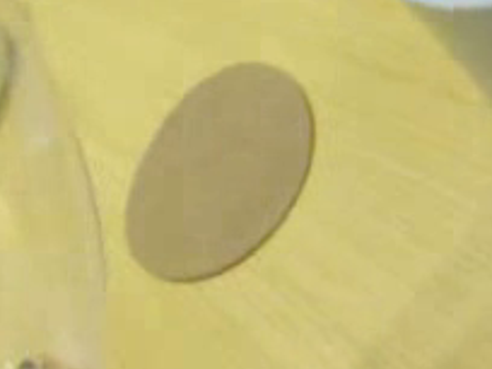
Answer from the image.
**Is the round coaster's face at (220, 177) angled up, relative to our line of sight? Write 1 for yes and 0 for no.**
1

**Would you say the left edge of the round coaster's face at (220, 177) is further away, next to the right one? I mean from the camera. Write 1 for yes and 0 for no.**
1

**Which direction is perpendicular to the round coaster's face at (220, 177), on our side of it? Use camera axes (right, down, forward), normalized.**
[-0.66, -0.44, -0.62]

